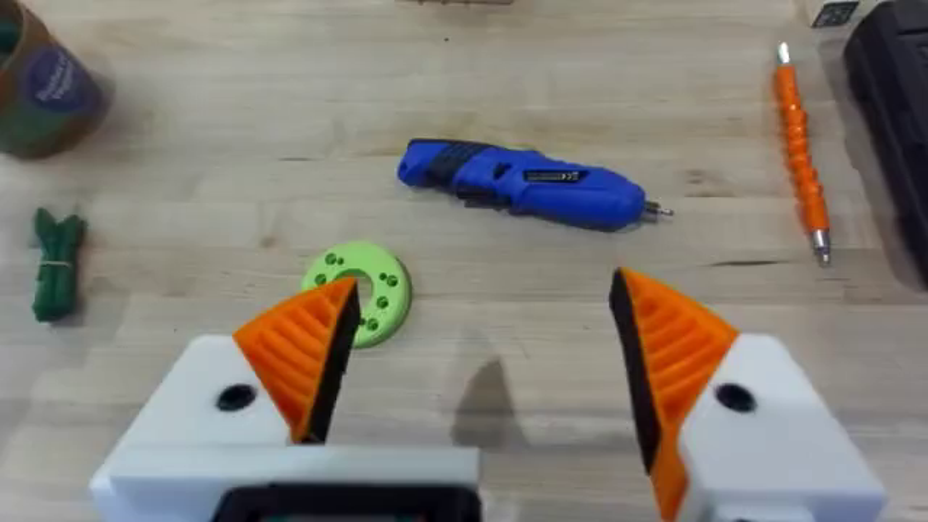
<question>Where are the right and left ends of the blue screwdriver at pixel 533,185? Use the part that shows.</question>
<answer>671,216 and 401,155</answer>
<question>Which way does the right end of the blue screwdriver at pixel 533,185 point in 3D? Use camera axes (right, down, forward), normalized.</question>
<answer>(0.94, 0.25, -0.25)</answer>
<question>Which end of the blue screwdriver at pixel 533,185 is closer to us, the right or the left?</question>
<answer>Right.</answer>
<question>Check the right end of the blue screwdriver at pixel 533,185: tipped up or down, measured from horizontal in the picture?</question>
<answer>Down.</answer>
